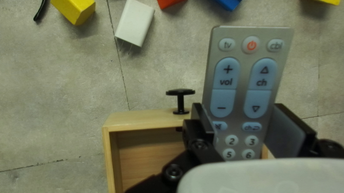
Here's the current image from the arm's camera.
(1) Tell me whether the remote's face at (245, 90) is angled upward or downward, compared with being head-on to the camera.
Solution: down
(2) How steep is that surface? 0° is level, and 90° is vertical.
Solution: 13 deg
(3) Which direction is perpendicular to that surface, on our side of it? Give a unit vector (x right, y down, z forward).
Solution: [0.05, 0.37, -0.93]
